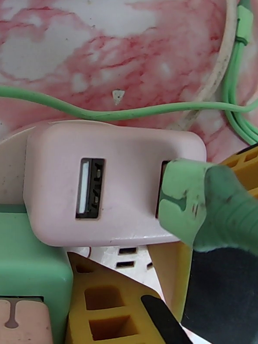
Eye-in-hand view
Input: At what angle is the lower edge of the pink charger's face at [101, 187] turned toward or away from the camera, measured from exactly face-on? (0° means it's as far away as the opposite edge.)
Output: 8° away from the camera
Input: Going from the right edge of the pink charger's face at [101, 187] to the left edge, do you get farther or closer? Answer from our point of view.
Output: closer
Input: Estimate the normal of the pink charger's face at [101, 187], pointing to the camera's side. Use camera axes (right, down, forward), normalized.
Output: (0.35, 0.08, -0.93)
